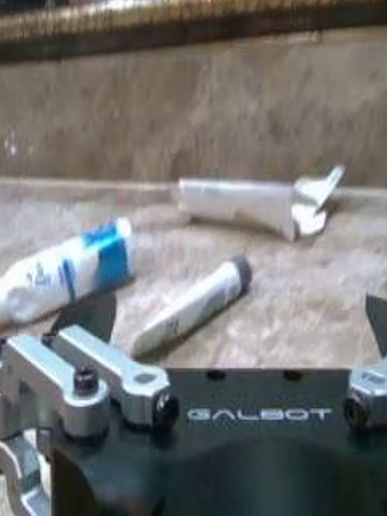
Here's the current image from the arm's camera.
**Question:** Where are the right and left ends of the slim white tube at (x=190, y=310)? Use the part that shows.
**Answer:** (x=249, y=267) and (x=129, y=354)

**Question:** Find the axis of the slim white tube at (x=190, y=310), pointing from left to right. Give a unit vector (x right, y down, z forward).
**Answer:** x=0.75, y=-0.36, z=0.55

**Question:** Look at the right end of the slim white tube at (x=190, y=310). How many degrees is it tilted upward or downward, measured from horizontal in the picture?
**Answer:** Up by 36°

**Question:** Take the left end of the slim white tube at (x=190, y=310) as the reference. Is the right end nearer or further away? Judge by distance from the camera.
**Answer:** Further away

